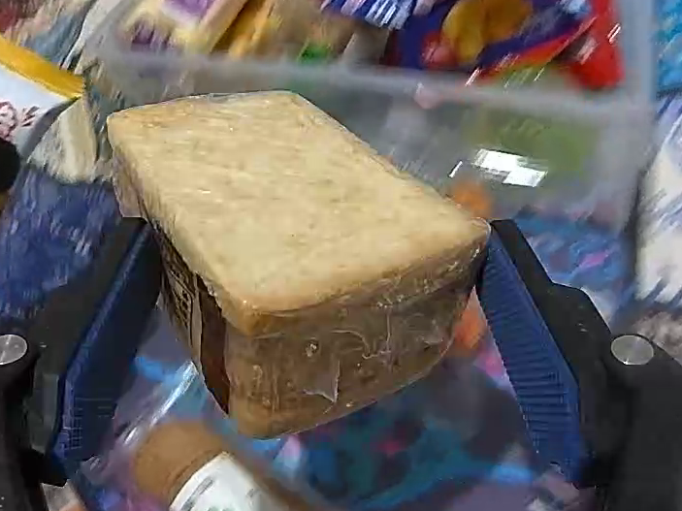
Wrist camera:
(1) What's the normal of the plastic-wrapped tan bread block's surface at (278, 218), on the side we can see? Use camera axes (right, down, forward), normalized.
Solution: x=0.12, y=-0.74, z=-0.66
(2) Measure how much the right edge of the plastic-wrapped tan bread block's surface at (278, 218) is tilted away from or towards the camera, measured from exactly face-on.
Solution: Away from the camera by 6°
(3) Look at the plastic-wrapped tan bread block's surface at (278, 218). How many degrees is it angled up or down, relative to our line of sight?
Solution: Up by 52°
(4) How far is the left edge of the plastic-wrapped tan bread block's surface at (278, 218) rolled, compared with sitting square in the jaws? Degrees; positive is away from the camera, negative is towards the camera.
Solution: -5
